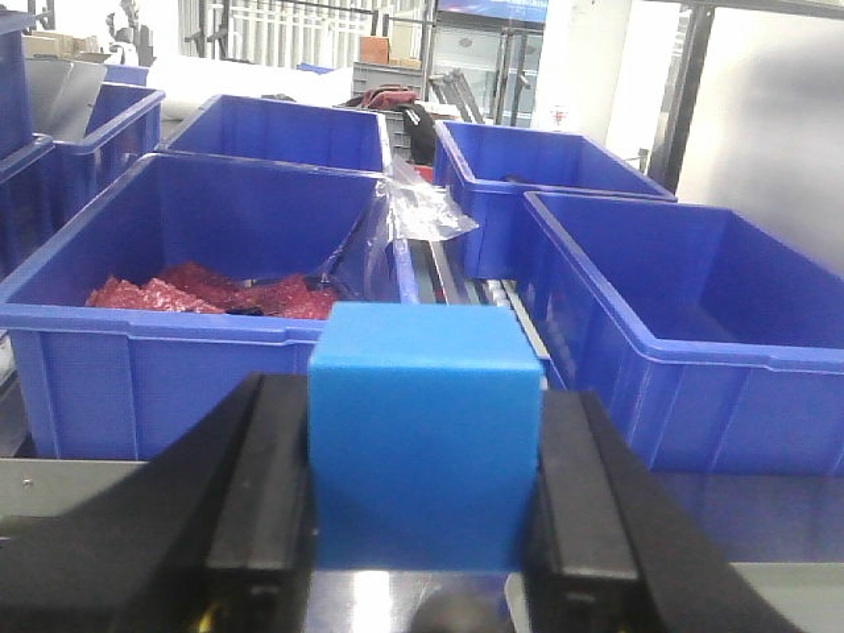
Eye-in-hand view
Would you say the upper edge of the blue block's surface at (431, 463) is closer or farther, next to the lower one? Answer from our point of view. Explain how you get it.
Normal (right, down, forward): x=-0.01, y=0.50, z=-0.87
Result: closer
